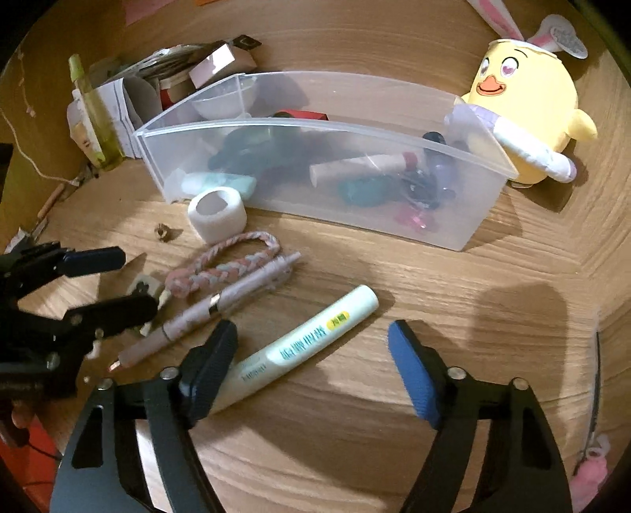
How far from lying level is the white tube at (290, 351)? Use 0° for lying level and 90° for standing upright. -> 0°
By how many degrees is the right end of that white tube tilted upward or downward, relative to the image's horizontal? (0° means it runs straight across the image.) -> Up by 33°
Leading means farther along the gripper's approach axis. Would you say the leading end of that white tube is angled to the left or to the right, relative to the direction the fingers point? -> Right
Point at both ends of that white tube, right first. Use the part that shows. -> (373, 292) and (204, 403)
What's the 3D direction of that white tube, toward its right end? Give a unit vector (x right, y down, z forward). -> x=0.80, y=-0.49, z=0.34
